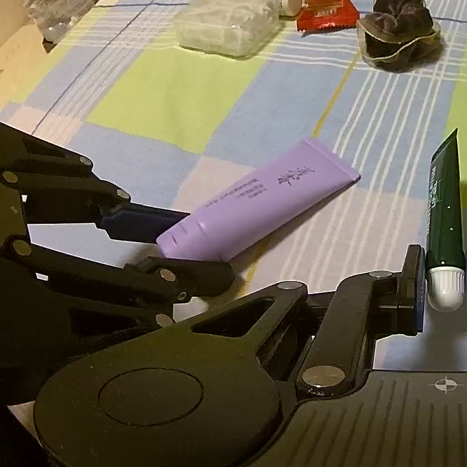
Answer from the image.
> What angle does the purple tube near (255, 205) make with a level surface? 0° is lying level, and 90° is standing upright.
16°
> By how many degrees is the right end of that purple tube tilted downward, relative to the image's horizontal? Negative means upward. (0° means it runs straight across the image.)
-33
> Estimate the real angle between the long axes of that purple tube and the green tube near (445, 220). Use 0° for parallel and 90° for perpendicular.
34°
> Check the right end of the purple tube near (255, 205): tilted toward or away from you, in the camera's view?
away
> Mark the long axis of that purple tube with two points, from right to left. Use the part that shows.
(344, 148) and (168, 263)
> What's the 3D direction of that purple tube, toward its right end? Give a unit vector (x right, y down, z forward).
[0.80, -0.53, 0.28]
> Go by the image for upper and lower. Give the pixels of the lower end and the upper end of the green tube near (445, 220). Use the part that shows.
(446, 311) and (444, 129)
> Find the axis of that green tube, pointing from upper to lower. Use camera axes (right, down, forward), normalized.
[-0.34, 0.75, -0.56]
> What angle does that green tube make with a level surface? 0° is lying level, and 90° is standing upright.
13°
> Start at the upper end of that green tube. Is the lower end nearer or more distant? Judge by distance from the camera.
nearer
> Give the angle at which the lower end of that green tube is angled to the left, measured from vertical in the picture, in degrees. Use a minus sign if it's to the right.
-1
